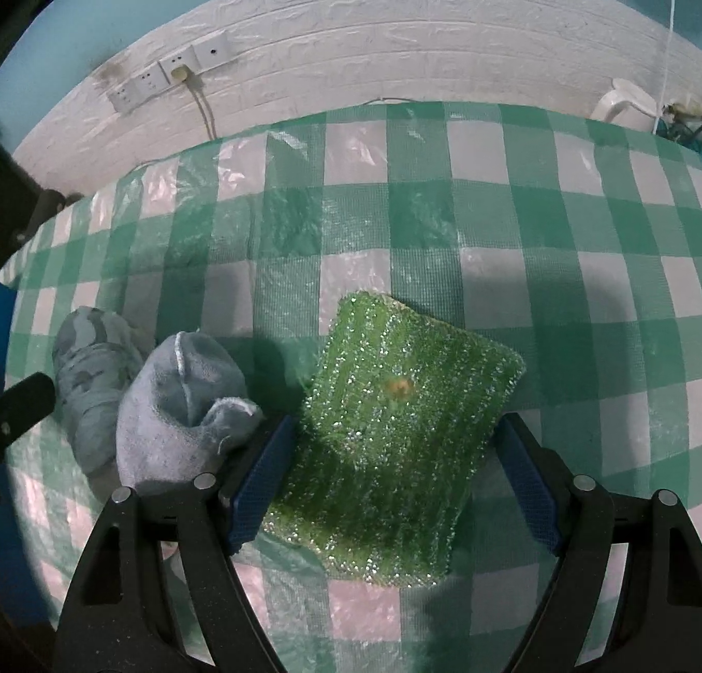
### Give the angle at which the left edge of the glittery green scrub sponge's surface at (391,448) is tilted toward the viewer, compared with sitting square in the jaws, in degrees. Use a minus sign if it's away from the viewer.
0

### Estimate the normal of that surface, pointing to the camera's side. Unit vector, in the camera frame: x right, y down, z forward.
(-0.13, -0.22, -0.97)

